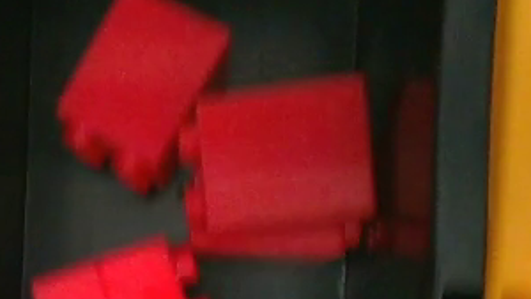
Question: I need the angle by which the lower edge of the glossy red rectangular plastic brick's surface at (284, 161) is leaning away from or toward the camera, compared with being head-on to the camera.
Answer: 9° toward the camera

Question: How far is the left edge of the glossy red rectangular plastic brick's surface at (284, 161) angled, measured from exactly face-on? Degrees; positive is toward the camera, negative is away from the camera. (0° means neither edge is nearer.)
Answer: 6

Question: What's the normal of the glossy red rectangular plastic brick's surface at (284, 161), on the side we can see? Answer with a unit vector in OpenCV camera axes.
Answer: x=0.08, y=-0.17, z=-0.98

